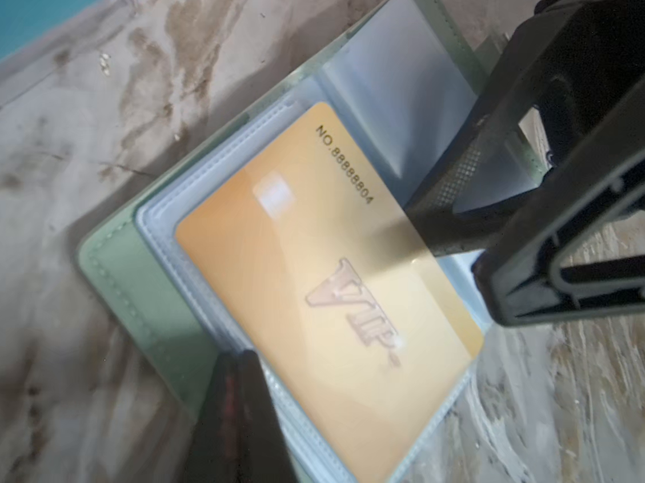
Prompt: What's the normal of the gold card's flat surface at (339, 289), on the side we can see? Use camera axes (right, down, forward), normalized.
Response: [0.49, 0.07, -0.87]

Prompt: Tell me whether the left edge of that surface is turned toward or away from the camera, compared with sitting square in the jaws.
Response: toward

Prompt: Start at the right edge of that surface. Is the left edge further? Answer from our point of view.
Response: no

